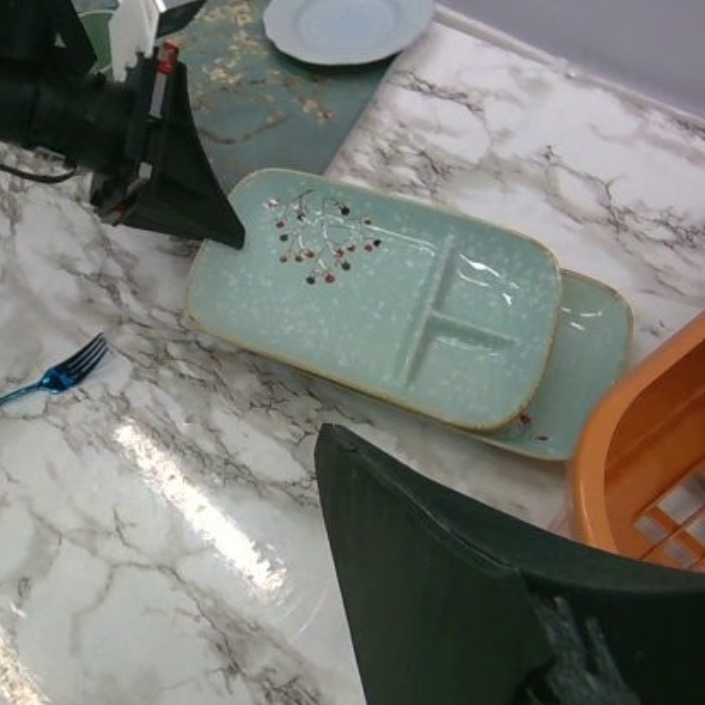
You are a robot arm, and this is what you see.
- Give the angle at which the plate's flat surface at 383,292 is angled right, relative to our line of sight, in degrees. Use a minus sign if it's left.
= 5
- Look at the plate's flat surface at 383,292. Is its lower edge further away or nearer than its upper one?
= Nearer.
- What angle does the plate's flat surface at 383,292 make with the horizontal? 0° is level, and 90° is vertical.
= 6°.
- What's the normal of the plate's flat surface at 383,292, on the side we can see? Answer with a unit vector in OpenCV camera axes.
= [0.05, -0.41, -0.91]
